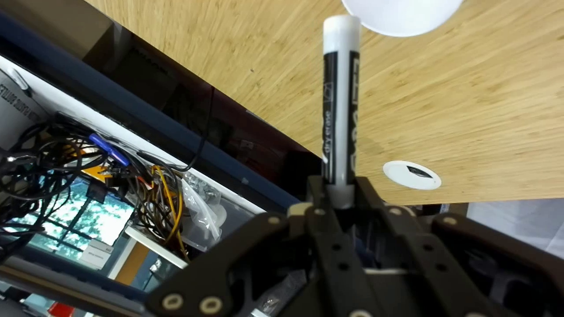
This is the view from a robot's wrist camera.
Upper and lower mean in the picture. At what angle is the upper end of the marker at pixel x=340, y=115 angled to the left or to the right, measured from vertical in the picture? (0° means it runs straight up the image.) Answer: to the right by 1 degree
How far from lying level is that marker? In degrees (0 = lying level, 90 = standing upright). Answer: 50 degrees
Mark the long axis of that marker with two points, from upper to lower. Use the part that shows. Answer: x=342, y=15 and x=339, y=208
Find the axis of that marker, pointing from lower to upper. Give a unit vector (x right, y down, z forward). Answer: x=-0.02, y=-0.98, z=-0.19
